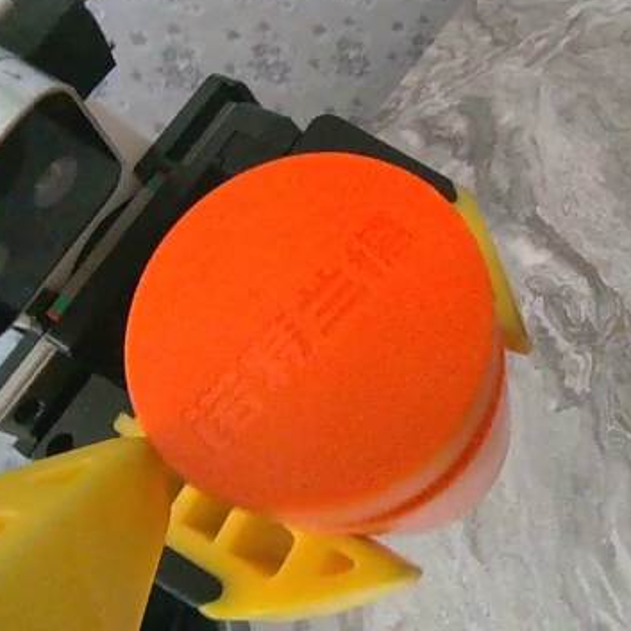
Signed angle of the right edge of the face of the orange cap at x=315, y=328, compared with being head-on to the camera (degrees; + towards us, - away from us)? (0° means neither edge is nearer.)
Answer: 12
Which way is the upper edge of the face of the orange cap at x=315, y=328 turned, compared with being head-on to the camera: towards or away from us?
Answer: away from us
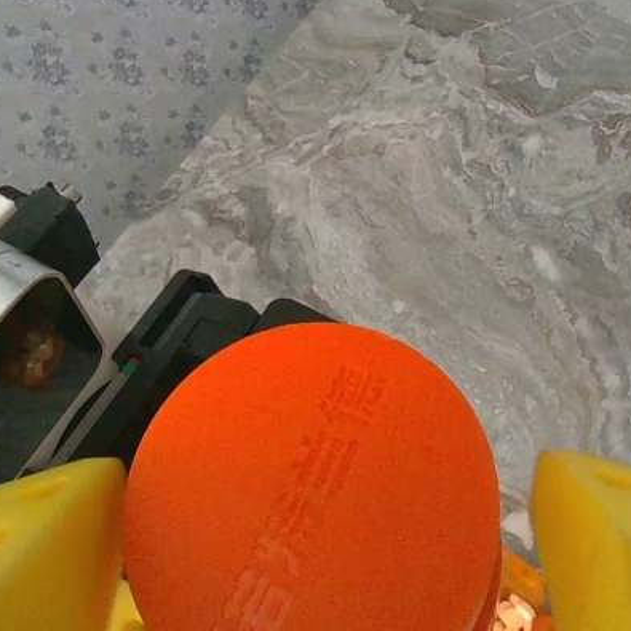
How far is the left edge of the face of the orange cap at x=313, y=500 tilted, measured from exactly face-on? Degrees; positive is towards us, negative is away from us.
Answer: -6
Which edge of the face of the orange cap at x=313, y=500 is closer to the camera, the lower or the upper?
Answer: the lower edge
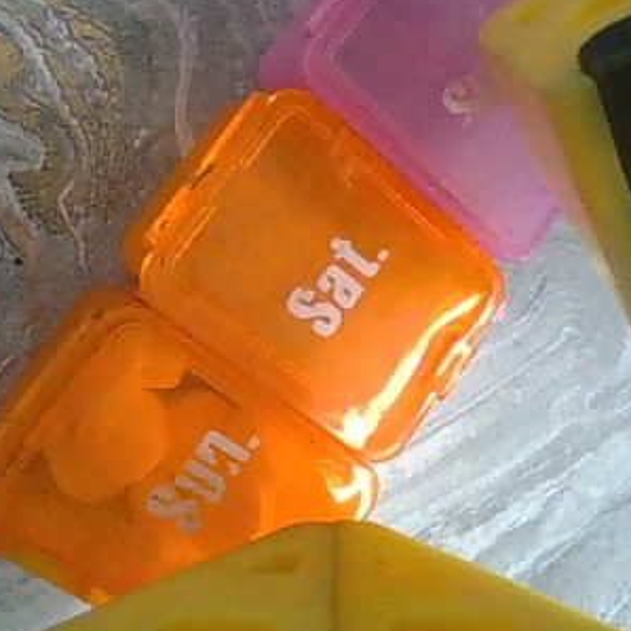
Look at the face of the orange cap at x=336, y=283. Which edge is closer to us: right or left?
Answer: the left edge
